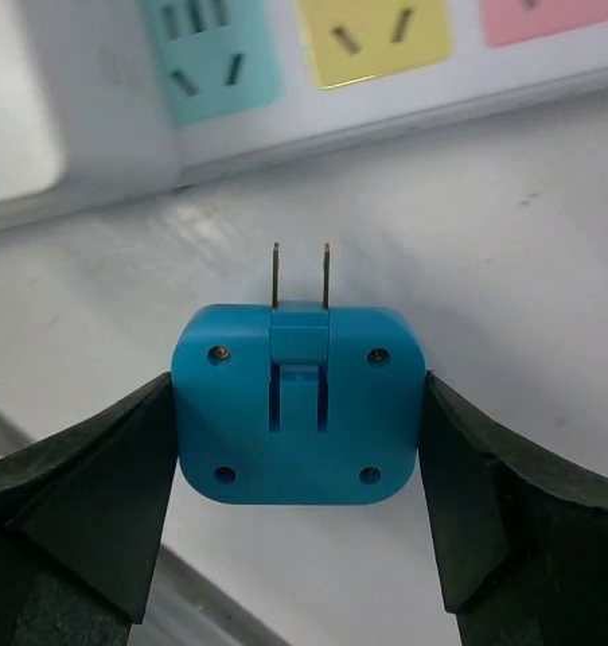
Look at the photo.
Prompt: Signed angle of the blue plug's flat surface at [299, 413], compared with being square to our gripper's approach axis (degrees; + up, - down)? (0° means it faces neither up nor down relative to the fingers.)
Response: 31

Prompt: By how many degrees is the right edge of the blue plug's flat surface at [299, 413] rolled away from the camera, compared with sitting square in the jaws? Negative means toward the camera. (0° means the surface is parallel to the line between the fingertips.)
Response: 1

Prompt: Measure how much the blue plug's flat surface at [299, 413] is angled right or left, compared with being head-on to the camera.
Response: left by 1°

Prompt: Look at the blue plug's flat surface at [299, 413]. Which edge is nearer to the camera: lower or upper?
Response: the upper edge

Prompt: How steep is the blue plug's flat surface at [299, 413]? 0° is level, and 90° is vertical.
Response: 7°

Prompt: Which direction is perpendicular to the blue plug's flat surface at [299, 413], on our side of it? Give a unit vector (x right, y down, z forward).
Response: [-0.01, 0.33, -0.94]

